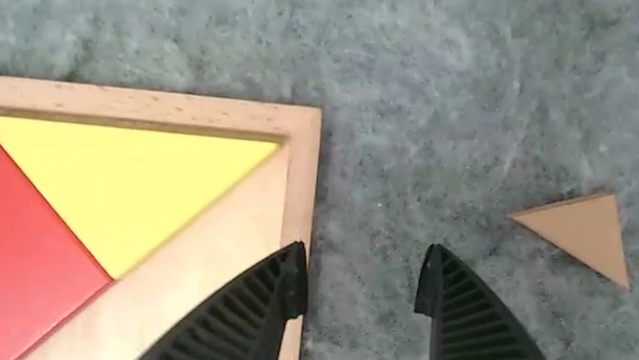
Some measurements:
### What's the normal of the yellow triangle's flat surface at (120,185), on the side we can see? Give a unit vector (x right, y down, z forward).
(-0.07, 0.01, -1.00)

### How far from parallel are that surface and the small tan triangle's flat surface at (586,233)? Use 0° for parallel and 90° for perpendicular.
3°

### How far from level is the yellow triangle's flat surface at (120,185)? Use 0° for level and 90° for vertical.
3°

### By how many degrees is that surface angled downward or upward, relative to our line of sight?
down by 1°

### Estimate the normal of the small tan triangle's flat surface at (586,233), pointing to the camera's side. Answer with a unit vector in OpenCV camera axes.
(-0.05, 0.06, -1.00)

